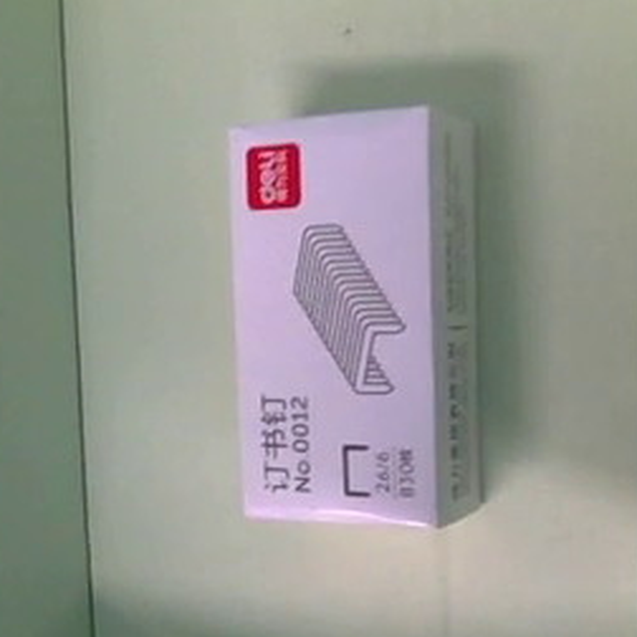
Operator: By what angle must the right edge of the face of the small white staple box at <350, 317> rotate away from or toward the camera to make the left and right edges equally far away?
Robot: turn it away from the camera by 26 deg
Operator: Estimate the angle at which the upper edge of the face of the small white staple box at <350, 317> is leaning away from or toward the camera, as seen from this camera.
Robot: toward by 1 deg
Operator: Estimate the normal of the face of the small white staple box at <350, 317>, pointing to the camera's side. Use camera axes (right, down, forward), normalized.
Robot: x=-0.47, y=0.01, z=-0.89
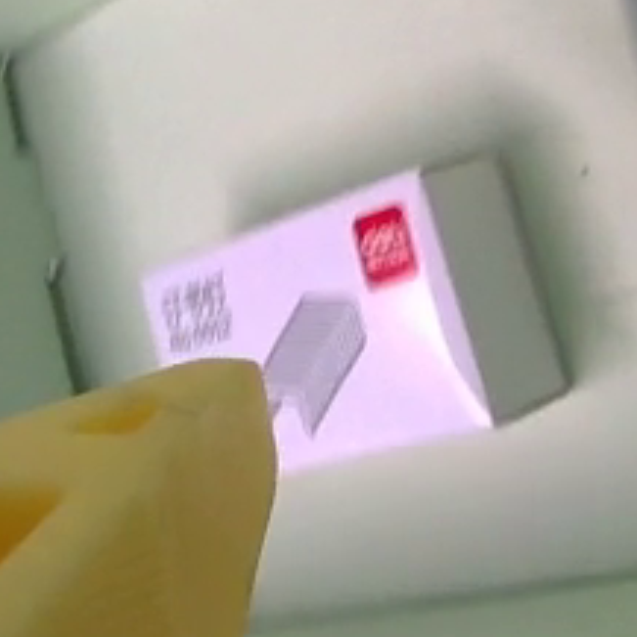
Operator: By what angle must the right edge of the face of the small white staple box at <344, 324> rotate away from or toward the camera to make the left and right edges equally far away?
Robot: turn it away from the camera by 45 deg
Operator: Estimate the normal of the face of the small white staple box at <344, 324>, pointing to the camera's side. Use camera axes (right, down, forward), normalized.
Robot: x=-0.71, y=0.18, z=-0.68
